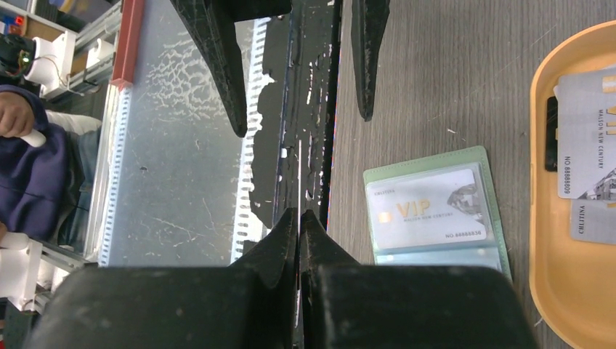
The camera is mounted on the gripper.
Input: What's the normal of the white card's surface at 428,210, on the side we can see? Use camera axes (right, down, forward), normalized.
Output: (-0.56, -0.13, -0.81)
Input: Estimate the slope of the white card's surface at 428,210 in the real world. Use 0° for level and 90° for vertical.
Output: 1°
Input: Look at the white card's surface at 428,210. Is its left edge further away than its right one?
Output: yes
